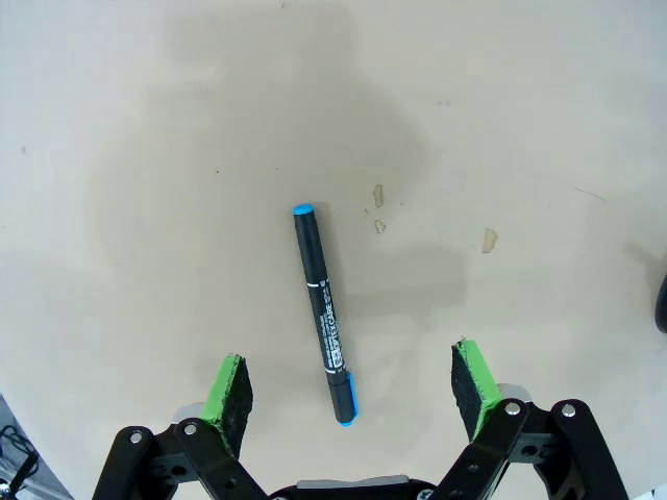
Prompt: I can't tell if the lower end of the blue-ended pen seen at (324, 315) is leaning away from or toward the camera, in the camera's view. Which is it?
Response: Away

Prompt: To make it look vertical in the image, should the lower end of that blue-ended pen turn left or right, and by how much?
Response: Turn it left by 12 degrees

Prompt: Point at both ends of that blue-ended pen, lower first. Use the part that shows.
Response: (348, 425) and (301, 204)

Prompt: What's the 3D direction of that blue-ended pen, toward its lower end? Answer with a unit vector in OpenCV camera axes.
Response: (0.17, 0.91, 0.37)

